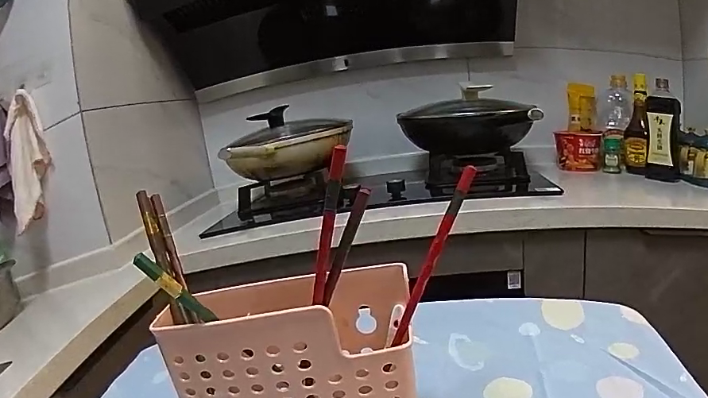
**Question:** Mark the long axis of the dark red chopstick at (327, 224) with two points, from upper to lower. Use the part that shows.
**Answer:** (340, 144) and (317, 304)

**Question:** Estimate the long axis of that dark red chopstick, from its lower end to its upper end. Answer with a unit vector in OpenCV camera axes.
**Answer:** x=0.15, y=-0.96, z=-0.23

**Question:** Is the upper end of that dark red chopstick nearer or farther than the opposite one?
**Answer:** nearer

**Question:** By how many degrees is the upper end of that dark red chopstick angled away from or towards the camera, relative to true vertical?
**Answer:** 4° towards

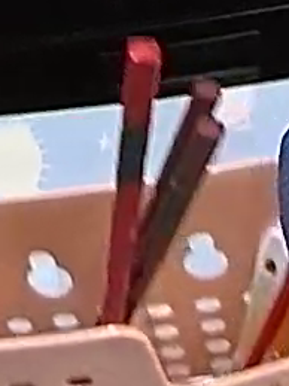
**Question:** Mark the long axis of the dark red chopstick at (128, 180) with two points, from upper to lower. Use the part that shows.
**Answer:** (145, 37) and (111, 323)

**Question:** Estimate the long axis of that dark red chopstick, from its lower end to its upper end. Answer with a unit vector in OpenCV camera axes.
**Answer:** x=0.09, y=-0.69, z=-0.72

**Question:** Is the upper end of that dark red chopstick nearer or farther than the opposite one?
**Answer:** nearer

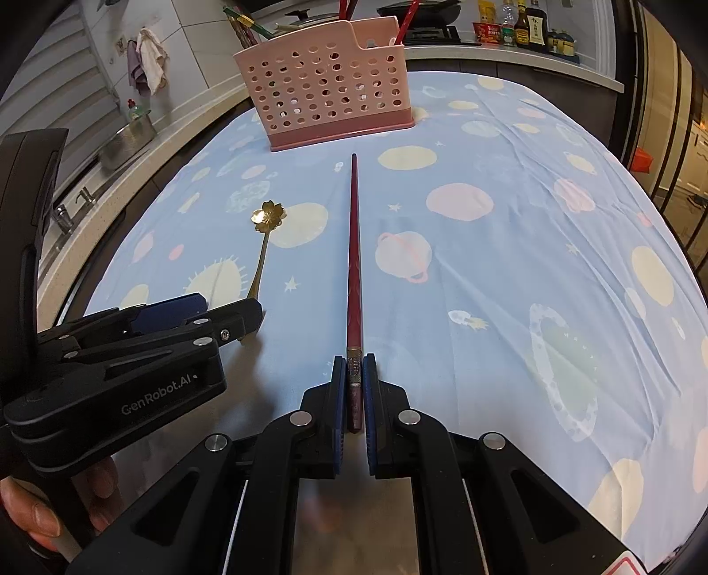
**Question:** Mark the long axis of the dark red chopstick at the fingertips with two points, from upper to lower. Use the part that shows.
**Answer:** (354, 154) and (354, 432)

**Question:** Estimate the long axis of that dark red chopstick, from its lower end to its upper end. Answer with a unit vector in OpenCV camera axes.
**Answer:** x=0.00, y=-0.78, z=0.63

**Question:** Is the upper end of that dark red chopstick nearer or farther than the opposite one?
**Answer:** farther

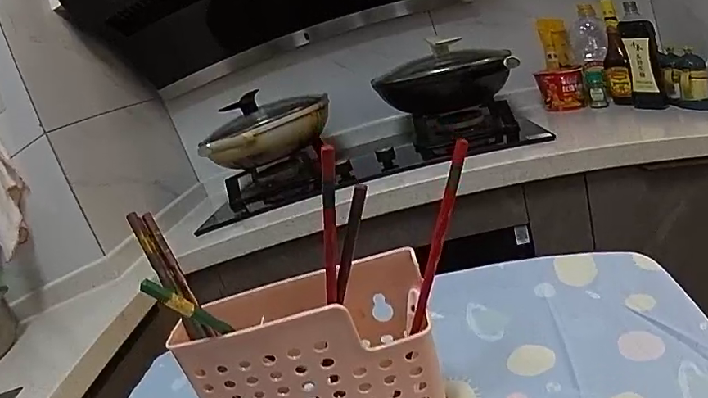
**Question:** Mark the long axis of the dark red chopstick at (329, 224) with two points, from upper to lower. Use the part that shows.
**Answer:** (327, 144) and (331, 304)

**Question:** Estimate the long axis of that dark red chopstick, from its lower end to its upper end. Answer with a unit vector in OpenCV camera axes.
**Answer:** x=-0.01, y=-0.96, z=-0.28

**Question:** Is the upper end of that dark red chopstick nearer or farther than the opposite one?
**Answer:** nearer

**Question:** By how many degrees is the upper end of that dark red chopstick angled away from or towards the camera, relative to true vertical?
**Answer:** 4° towards

